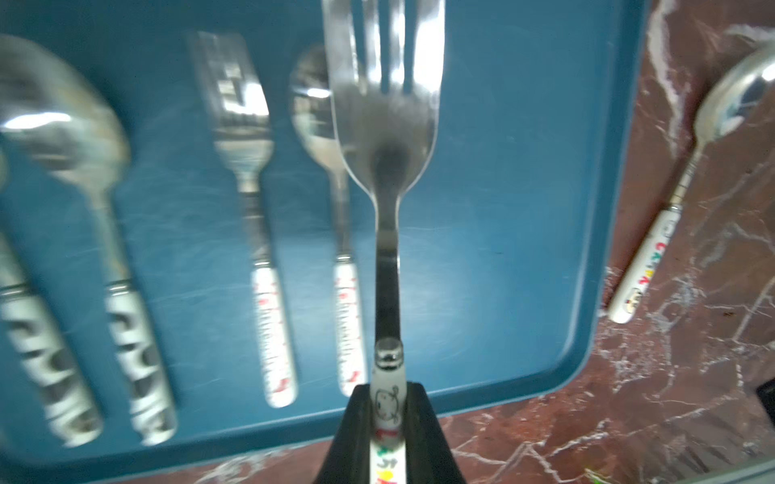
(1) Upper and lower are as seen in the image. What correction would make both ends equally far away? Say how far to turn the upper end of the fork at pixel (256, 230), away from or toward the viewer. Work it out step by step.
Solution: Ends: upper (225, 33); lower (284, 406)
Axis, lower to upper (right, down, forward): (-0.08, -0.98, -0.18)
Result: turn it 7 deg away from the viewer
